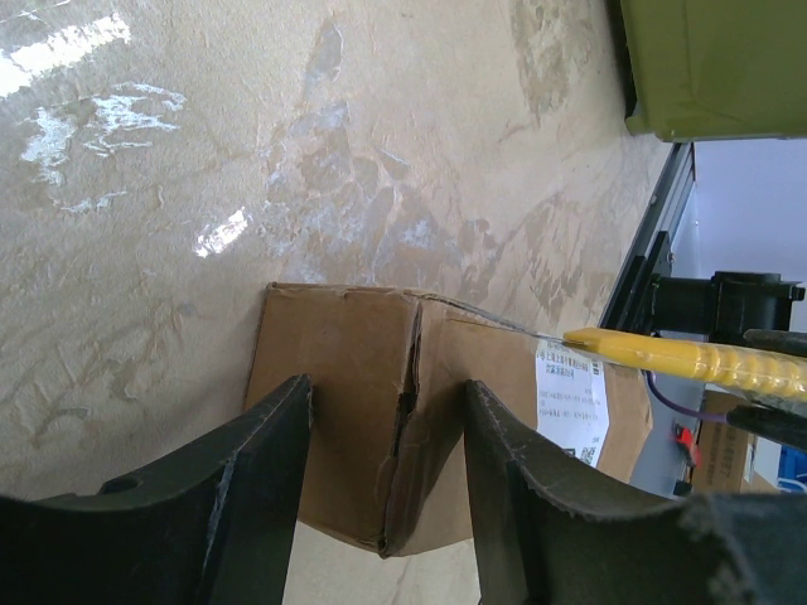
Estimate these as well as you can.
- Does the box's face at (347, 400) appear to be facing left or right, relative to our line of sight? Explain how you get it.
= Normal (right, down, forward): x=-0.60, y=-0.18, z=-0.78
Result: left
